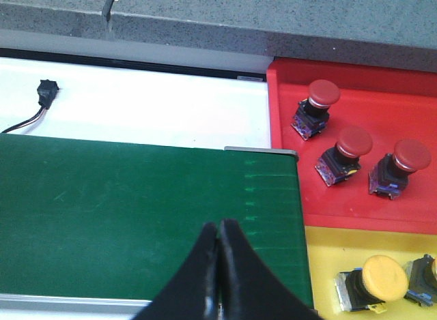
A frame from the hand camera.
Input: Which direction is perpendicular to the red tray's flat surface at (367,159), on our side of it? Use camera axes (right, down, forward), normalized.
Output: (0.08, -0.54, -0.84)
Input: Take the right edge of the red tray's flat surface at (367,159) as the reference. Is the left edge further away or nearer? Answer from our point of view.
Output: Nearer
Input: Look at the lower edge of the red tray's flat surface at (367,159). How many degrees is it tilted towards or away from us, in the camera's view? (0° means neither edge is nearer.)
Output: Towards us by 36°
